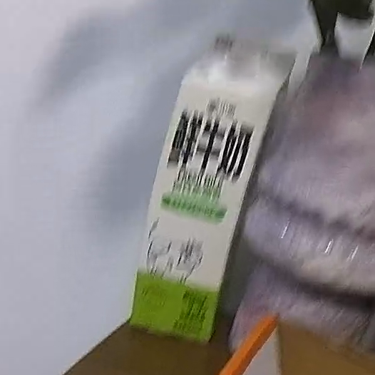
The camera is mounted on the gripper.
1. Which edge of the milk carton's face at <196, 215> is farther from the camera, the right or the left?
the left edge
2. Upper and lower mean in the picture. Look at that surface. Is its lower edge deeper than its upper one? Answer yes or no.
yes
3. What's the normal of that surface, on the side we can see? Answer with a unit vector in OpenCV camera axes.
x=-0.28, y=0.18, z=-0.94
